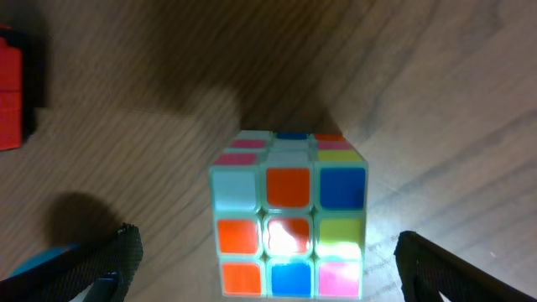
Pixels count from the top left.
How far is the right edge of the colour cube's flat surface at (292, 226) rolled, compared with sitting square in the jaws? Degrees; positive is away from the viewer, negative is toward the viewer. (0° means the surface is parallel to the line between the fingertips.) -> -5
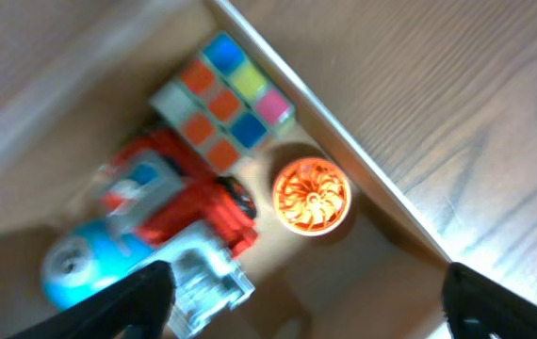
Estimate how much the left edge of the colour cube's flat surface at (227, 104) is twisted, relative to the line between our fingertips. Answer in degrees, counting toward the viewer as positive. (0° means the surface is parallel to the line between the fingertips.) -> 2
